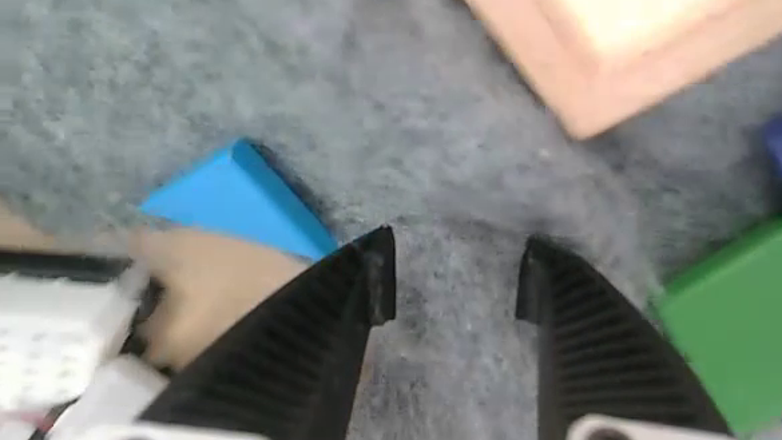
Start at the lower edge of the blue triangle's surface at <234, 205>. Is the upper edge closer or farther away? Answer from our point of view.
Closer.
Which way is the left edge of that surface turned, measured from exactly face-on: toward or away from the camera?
Away.
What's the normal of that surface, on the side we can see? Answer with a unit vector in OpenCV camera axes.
[-0.22, 0.67, -0.71]
